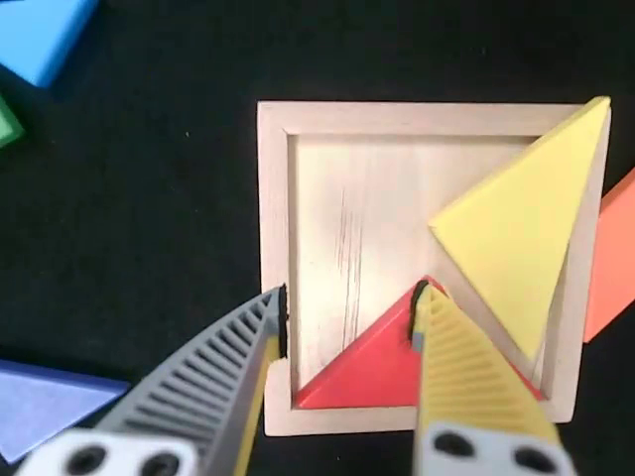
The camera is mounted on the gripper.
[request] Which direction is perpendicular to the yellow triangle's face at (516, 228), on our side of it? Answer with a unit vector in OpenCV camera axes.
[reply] (0.02, 0.26, -0.97)
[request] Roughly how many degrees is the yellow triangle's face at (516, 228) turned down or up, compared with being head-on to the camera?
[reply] down by 15°
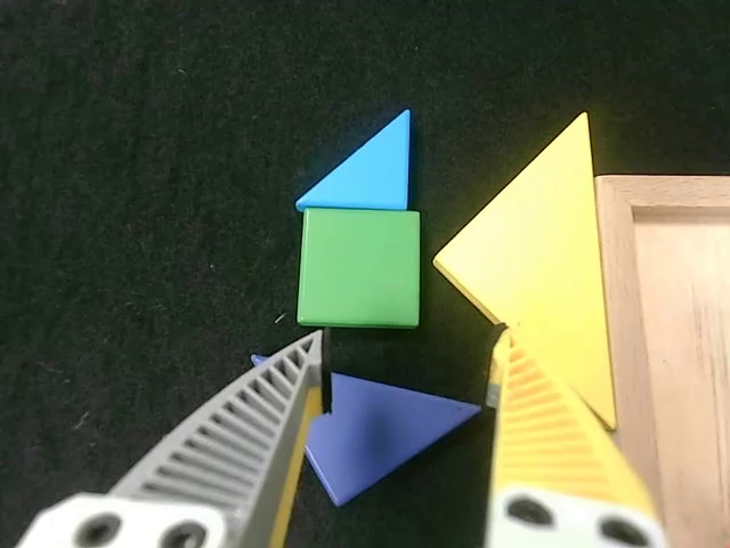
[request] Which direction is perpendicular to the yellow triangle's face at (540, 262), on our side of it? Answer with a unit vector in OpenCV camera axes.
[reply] (-0.03, -0.20, -0.98)
